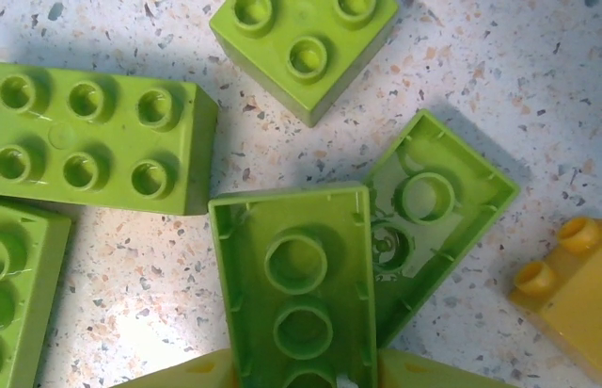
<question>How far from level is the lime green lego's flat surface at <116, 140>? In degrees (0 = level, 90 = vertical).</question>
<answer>0°</answer>
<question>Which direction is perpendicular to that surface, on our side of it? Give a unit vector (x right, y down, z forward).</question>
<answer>[-0.04, -0.03, -1.00]</answer>
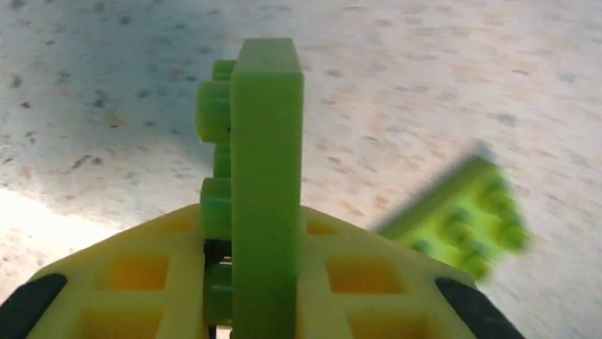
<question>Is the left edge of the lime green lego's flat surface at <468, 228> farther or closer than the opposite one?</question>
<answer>Closer</answer>
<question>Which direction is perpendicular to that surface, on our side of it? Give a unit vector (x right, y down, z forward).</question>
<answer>[0.36, 0.38, -0.85]</answer>
